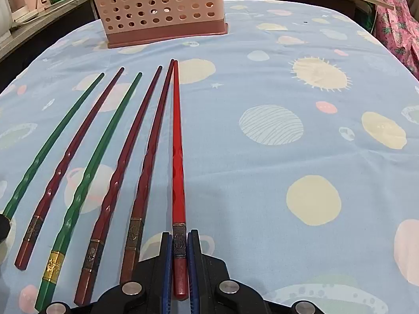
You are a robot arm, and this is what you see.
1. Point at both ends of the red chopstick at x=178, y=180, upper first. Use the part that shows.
x=176, y=60 and x=180, y=299
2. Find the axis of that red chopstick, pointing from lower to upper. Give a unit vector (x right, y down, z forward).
(-0.10, -0.73, 0.68)
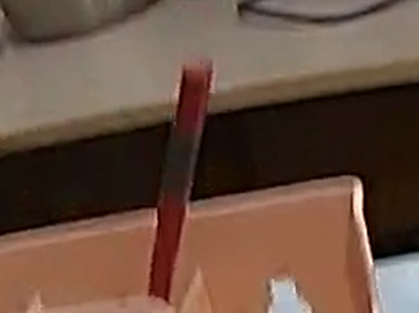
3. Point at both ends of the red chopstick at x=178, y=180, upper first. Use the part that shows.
x=199, y=60 and x=157, y=300
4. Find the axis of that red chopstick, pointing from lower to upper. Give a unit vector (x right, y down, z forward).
(0.15, -0.80, -0.58)
